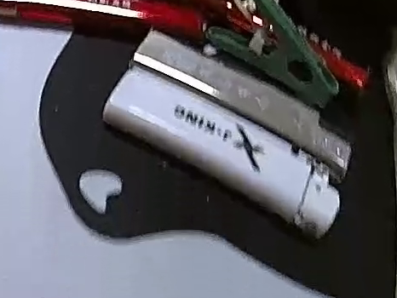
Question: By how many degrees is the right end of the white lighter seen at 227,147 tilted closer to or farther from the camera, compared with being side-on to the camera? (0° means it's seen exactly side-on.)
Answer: 1 degree closer to the camera

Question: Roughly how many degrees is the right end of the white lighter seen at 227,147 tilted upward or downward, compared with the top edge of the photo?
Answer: 29 degrees downward

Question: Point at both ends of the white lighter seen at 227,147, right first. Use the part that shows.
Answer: 336,214 and 112,88

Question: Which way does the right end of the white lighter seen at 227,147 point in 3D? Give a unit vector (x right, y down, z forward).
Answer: [0.89, 0.45, -0.06]

